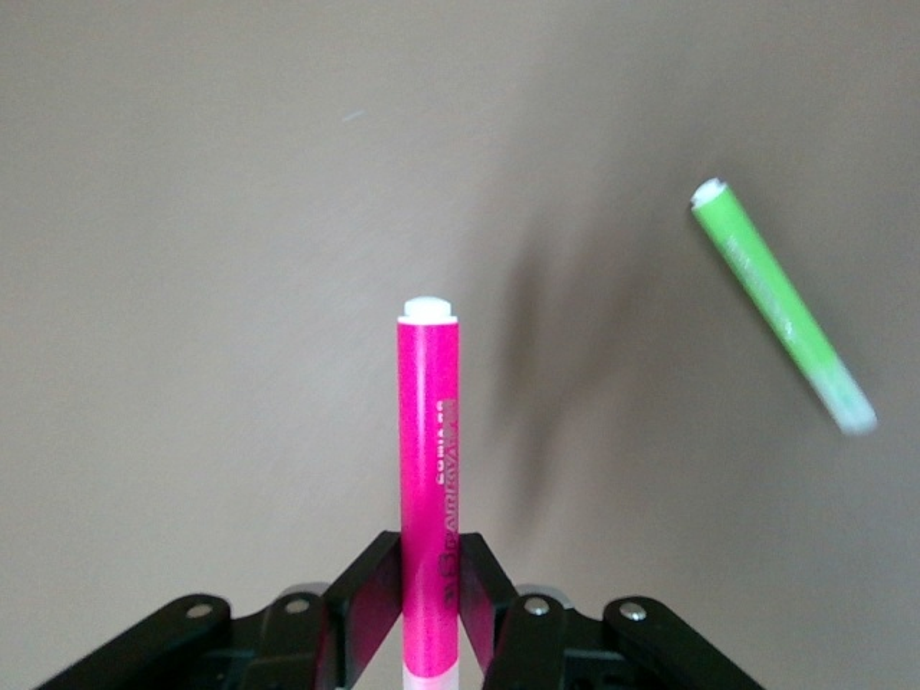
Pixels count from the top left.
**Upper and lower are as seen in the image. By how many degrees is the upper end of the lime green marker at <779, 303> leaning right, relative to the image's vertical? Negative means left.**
-34

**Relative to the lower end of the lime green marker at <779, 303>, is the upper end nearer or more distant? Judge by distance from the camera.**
Nearer.

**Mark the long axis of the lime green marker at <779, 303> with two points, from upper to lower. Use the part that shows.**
<700, 186> and <866, 432>

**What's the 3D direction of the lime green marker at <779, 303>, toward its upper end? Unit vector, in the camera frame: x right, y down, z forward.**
[-0.61, -0.79, -0.10]

